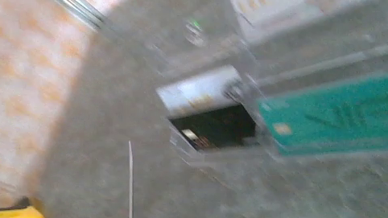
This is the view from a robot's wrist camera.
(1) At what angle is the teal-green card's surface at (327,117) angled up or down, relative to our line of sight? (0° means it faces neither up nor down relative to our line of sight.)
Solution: 35° down.
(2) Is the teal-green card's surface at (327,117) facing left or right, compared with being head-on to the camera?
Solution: Left.
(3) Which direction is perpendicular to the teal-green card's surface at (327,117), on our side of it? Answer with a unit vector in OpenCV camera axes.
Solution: x=-0.46, y=0.54, z=-0.70
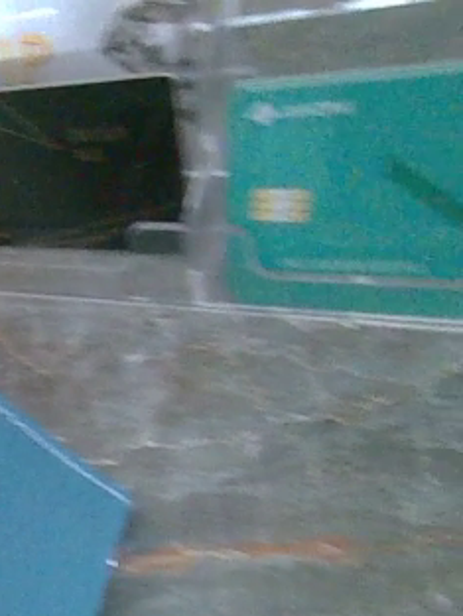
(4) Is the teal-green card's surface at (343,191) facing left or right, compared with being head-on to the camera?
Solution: Left.
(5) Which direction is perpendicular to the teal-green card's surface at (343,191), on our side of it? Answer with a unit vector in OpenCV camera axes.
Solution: x=-0.25, y=0.56, z=-0.79
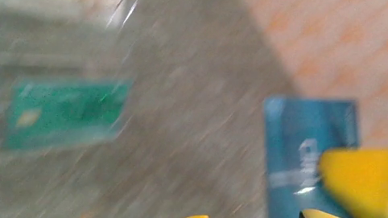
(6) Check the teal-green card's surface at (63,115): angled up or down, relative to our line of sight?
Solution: Down.
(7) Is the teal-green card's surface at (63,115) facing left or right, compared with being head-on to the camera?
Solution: Right.
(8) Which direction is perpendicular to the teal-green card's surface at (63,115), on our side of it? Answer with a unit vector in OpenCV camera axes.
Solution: x=0.66, y=0.52, z=-0.54
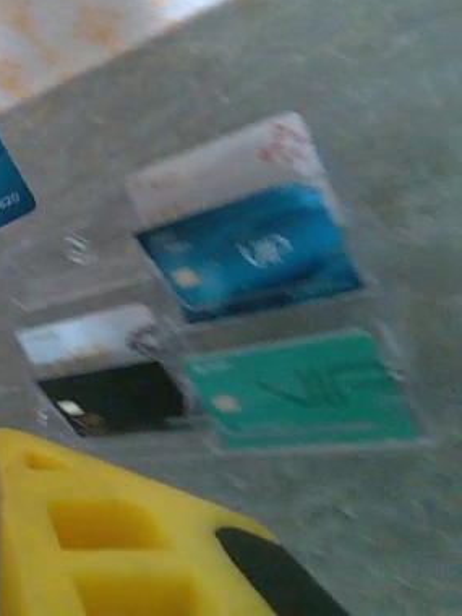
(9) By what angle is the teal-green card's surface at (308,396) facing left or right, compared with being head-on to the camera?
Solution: 10° left.
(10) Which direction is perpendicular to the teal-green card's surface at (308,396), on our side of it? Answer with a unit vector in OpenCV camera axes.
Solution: x=-0.21, y=0.50, z=-0.84
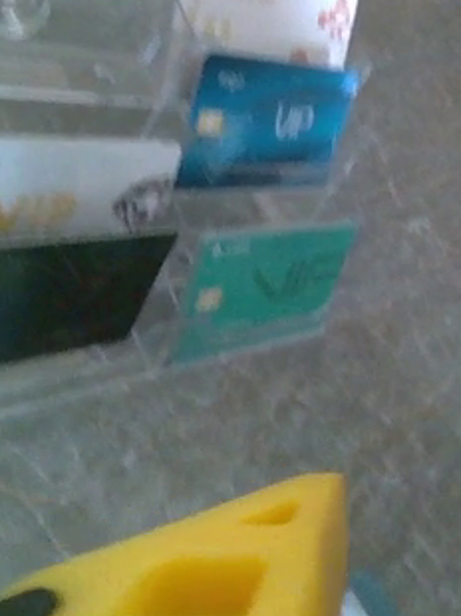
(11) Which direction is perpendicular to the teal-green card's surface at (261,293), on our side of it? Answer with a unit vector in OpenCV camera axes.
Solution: x=0.63, y=0.51, z=-0.59
